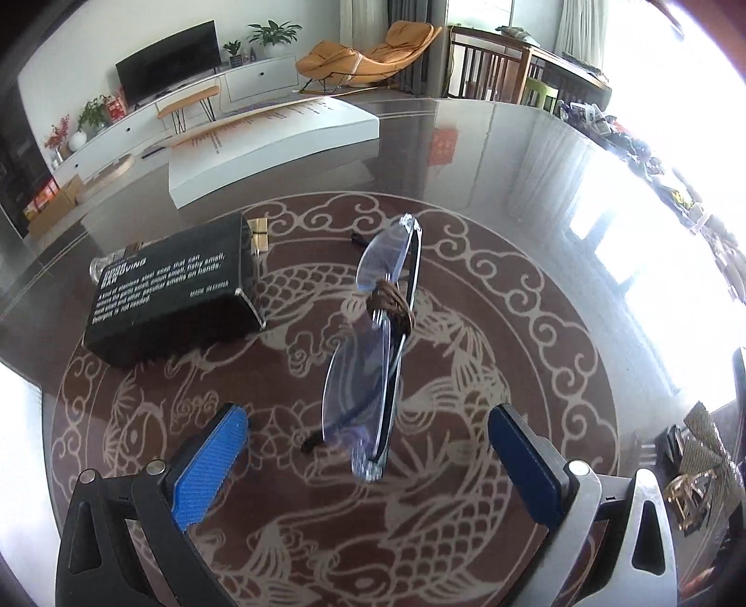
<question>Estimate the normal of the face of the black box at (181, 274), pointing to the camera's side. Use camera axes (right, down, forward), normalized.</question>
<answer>x=0.02, y=-0.54, z=-0.84</answer>
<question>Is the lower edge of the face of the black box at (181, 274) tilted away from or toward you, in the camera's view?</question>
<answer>toward</answer>
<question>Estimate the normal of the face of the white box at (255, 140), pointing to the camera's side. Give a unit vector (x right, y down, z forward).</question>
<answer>x=0.05, y=-0.51, z=-0.86</answer>
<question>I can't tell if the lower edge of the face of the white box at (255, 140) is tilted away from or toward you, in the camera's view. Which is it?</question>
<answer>toward</answer>
